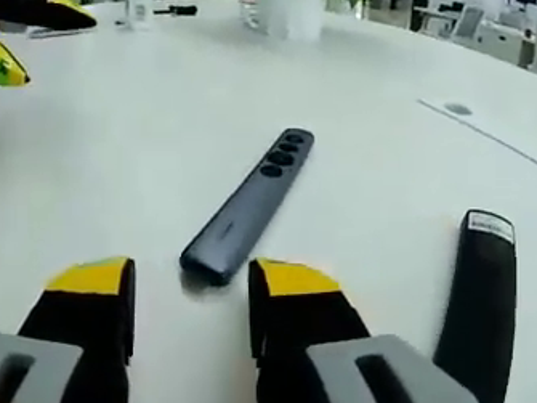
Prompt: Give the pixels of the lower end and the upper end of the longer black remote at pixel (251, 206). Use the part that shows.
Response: (193, 279) and (305, 129)

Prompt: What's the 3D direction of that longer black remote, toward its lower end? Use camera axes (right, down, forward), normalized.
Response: (-0.36, 0.54, -0.76)

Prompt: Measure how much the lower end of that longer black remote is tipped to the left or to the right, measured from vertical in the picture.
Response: left by 37 degrees

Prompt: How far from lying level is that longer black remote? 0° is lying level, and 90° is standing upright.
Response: 0 degrees

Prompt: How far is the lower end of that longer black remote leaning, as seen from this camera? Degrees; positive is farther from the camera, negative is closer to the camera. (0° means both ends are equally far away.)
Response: -52

